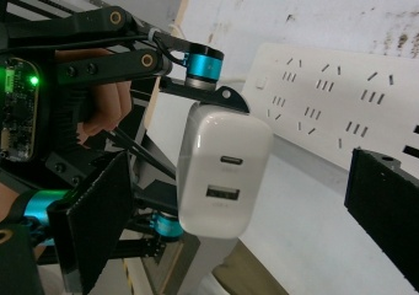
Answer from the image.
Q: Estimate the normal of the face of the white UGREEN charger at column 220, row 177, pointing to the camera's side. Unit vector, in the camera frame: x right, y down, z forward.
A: (0.03, 0.27, -0.96)
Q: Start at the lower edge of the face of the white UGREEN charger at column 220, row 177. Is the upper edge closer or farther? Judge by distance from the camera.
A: Closer.
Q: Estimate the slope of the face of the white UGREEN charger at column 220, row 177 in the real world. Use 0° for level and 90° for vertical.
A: 61 degrees.
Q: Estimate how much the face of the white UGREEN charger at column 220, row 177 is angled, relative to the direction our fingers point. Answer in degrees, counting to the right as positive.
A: 2
